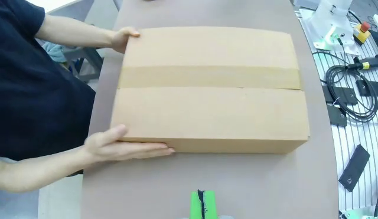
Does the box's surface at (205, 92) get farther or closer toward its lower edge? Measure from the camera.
closer
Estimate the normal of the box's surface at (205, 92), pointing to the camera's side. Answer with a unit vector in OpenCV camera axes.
x=-0.07, y=-0.39, z=-0.92
